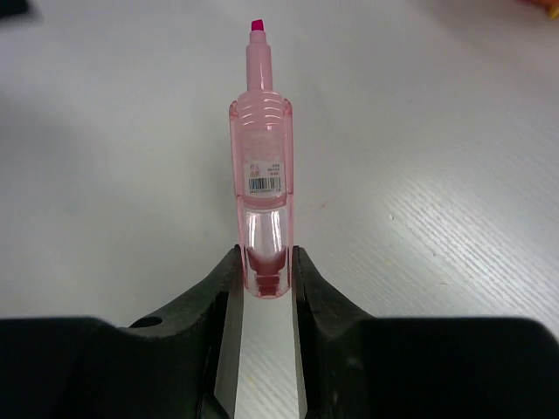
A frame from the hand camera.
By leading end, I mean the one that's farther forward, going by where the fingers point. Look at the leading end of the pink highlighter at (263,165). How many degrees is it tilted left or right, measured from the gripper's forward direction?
2° left
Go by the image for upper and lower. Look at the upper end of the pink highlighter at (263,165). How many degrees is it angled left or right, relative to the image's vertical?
2° left
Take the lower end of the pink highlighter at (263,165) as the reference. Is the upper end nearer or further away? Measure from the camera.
Further away
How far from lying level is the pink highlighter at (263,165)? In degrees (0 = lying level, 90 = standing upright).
3°
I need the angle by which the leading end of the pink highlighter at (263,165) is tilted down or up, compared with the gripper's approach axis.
36° up
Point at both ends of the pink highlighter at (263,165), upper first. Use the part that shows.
(258,20) and (267,298)
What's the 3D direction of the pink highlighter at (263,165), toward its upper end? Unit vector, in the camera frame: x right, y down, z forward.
x=-0.04, y=-1.00, z=0.08
